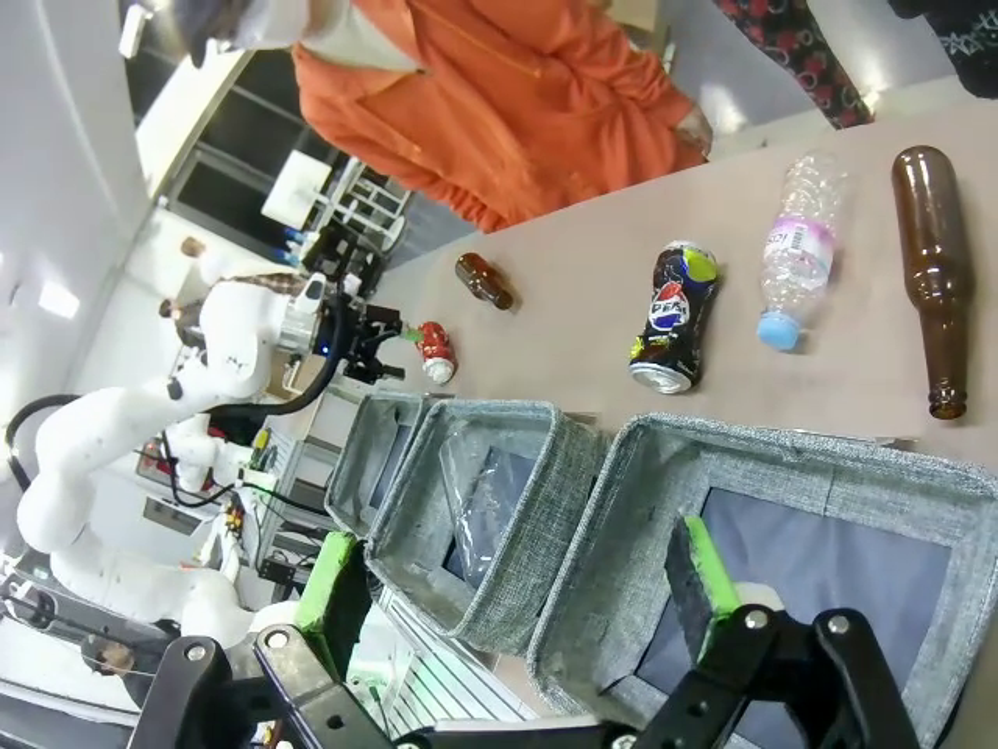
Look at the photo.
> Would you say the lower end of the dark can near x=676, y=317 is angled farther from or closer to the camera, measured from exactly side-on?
closer
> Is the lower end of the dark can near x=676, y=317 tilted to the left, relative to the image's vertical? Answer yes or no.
yes
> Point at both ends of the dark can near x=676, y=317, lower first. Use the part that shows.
x=655, y=391 and x=694, y=243
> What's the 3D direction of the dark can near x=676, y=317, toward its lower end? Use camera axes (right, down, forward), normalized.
x=-0.34, y=0.91, z=-0.22
